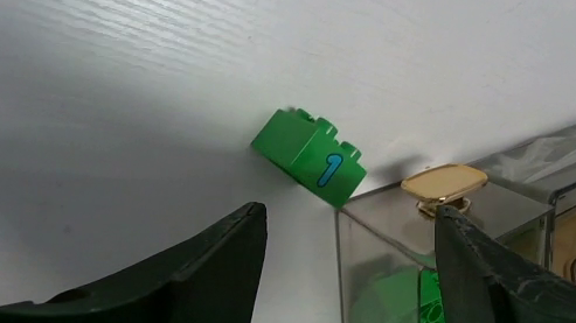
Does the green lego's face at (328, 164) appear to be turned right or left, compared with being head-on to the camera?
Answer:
Right
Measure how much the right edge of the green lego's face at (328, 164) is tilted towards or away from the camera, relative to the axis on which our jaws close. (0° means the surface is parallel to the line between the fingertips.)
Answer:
Away by 35°
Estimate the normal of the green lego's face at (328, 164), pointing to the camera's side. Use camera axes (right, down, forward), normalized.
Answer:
(0.42, 0.26, -0.87)
